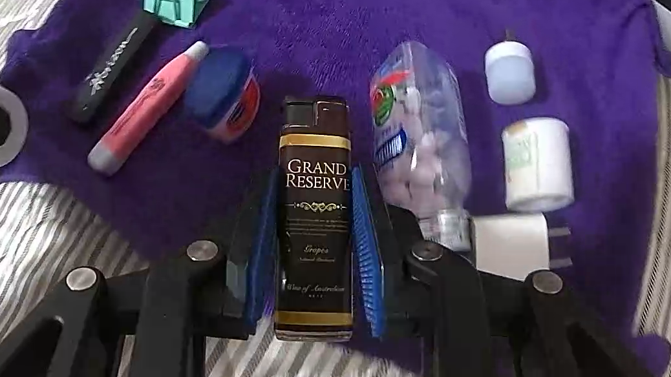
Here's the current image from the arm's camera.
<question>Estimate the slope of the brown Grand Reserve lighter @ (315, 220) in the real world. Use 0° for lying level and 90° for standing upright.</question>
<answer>1 degree</answer>
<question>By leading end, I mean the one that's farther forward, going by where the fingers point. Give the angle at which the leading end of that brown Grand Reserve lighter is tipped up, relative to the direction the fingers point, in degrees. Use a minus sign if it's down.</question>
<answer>45</answer>
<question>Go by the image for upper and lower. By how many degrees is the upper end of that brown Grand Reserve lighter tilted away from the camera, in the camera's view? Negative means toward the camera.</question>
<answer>10</answer>
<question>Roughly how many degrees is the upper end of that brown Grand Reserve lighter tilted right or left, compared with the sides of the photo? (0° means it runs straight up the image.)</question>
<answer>1 degree left</answer>
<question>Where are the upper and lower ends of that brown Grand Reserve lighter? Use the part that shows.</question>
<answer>(314, 96) and (316, 342)</answer>
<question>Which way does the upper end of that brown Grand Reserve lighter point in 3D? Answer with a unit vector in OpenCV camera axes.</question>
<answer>x=-0.03, y=-0.97, z=0.24</answer>
